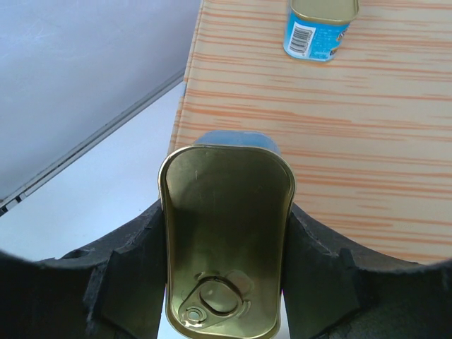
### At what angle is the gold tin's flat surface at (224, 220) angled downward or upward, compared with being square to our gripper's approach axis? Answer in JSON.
{"direction": "up", "degrees": 39}

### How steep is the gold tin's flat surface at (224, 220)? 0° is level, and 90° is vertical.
36 deg.

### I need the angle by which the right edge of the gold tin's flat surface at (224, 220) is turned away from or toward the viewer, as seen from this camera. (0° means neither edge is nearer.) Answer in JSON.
{"direction": "toward", "degrees": 4}

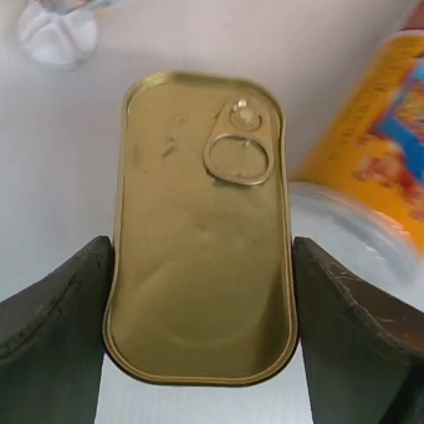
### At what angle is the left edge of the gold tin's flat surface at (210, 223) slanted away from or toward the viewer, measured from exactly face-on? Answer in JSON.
{"direction": "toward", "degrees": 6}

